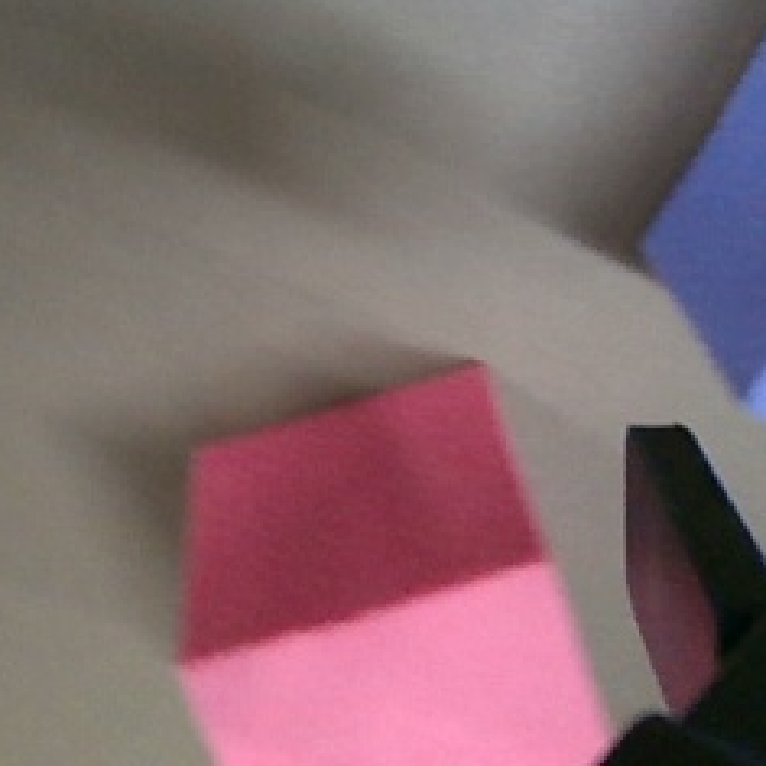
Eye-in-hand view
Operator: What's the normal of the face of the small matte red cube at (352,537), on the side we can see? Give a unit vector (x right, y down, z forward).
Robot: (-0.28, -0.79, -0.54)
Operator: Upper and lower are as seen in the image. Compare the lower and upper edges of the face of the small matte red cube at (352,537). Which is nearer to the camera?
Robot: Lower.
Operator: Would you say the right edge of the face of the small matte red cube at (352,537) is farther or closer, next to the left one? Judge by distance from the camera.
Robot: Closer.
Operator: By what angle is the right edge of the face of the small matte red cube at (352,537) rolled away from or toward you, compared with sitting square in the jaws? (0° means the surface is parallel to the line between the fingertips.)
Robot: 16 degrees toward.
